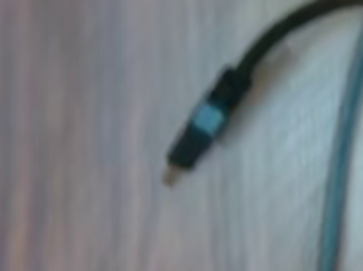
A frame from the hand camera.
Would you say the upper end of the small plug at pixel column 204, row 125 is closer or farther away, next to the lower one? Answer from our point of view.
closer
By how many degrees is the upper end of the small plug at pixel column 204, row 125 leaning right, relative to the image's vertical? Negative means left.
34
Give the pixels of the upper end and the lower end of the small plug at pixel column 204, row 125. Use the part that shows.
column 241, row 72 and column 166, row 182
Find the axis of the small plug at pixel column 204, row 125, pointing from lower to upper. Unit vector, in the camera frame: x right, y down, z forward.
x=0.46, y=-0.78, z=-0.44
